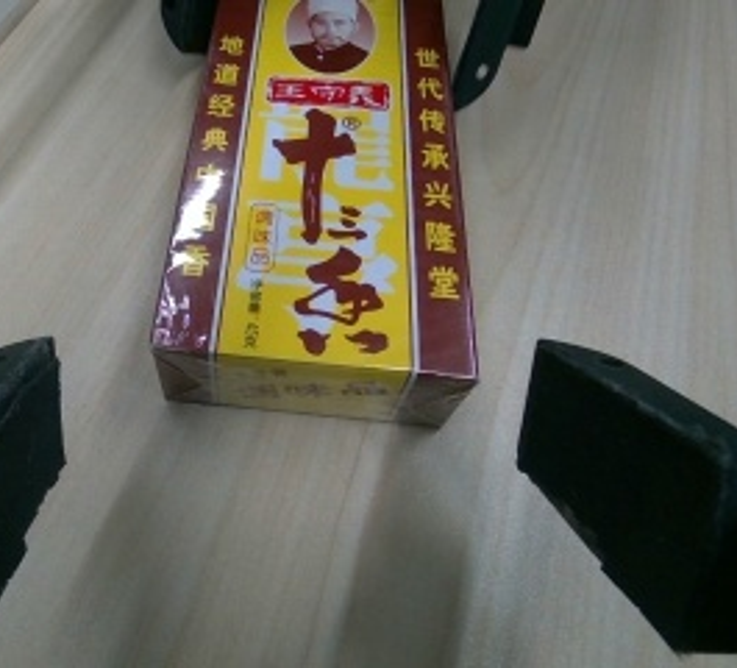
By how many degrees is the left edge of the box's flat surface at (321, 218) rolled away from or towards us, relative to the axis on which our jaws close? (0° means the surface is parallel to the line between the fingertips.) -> 0°
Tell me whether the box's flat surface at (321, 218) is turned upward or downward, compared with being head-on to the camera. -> up
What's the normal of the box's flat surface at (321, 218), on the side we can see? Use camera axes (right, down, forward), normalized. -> (0.18, -0.46, -0.87)
